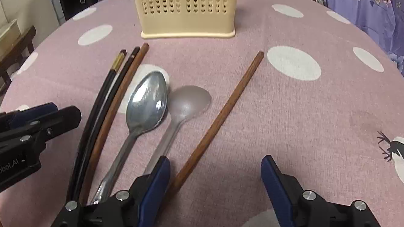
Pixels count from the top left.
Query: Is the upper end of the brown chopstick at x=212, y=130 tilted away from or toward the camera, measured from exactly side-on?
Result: away from the camera
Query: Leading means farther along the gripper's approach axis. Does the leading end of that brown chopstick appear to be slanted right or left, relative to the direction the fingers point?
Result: right
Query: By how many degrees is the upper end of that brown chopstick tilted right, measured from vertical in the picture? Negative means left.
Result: 33
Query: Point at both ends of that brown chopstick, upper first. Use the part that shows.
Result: x=263, y=52 and x=161, y=207
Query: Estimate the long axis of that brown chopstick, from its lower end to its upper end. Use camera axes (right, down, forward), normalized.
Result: x=0.52, y=-0.70, z=0.49
